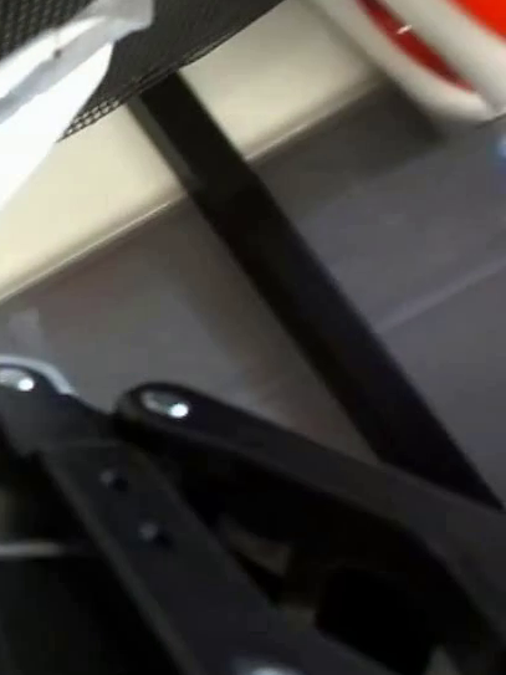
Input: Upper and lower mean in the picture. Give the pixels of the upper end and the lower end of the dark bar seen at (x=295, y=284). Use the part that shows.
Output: (x=152, y=87) and (x=466, y=517)
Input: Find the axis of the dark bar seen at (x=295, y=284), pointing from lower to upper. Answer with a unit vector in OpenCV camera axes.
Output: (-0.51, -0.85, -0.11)
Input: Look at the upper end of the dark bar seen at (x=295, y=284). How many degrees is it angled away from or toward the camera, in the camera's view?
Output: toward by 5 degrees
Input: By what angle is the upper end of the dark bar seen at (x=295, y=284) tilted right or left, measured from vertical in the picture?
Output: left by 36 degrees
